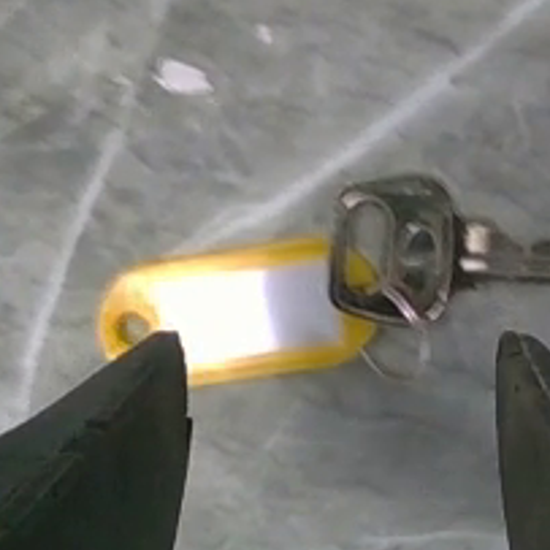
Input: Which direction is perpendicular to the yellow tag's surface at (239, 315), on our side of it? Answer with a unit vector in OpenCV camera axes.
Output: [-0.18, 0.31, -0.93]
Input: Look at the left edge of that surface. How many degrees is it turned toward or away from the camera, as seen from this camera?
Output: away by 13°
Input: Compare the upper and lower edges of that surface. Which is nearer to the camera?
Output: upper
